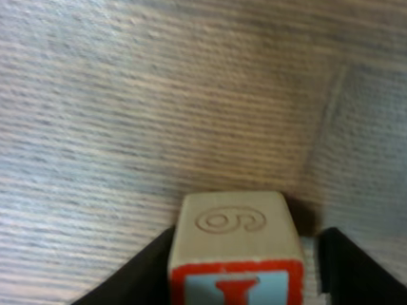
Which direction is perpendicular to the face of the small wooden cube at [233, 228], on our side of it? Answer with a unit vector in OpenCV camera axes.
[-0.04, -0.92, -0.39]

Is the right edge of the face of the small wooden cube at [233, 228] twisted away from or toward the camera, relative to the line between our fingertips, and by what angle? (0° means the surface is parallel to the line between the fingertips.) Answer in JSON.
{"direction": "away", "degrees": 1}

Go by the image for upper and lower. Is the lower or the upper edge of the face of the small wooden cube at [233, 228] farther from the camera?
upper

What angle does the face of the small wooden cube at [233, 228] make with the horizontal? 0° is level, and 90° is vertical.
88°

